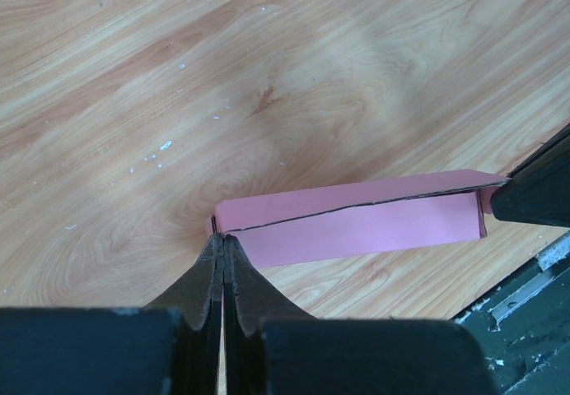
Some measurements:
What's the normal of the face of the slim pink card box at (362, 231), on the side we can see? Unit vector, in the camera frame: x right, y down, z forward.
(0.27, 0.17, -0.95)

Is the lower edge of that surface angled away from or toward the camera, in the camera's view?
away

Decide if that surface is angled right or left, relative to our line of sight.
right

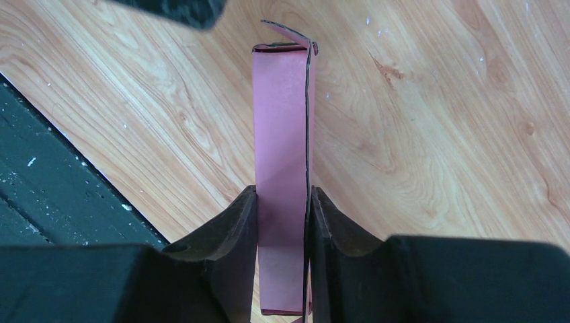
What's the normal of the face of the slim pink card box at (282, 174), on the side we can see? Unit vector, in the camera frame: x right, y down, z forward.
(-0.10, 0.28, -0.96)

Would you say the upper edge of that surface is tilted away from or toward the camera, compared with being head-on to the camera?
toward

